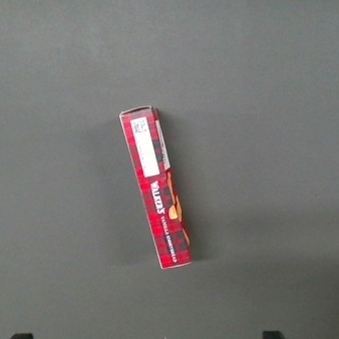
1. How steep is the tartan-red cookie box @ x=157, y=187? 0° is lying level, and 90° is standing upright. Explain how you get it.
Ends: lower x=178, y=265; upper x=136, y=108
Axis, upper to lower (right, down, forward): x=0.25, y=0.96, z=0.13
Up: x=-0.06, y=0.16, z=-0.99
Result: 1°
